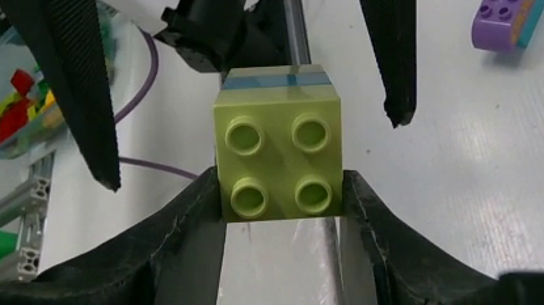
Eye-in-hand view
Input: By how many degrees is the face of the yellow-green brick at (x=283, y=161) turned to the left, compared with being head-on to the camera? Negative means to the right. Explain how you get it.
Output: Normal (right, down, forward): [0.04, 0.29, -0.96]
Result: -4
